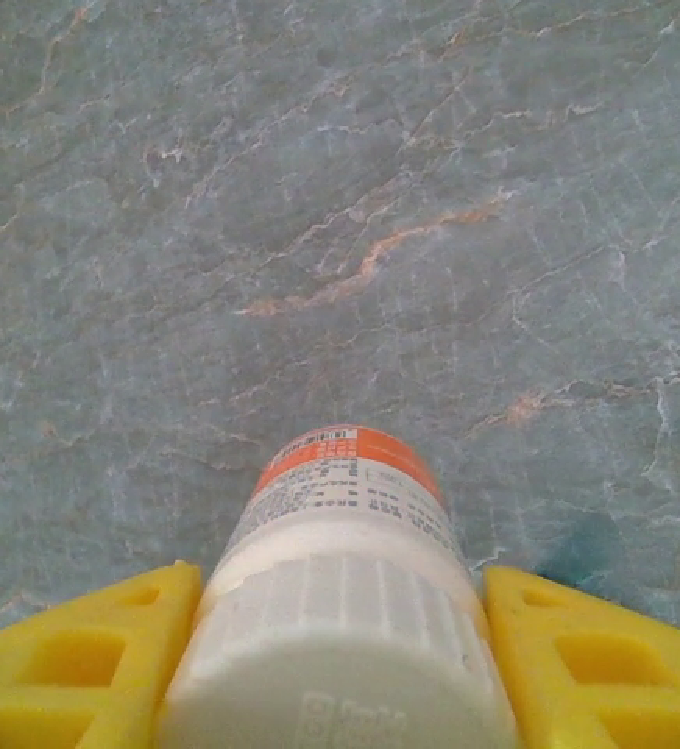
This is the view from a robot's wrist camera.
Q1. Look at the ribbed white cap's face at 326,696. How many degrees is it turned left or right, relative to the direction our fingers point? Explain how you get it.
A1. Normal (right, down, forward): [-0.06, 0.09, -0.99]
Fingers: [0.01, -0.44, 0.90]
Result: Left by 3 degrees.

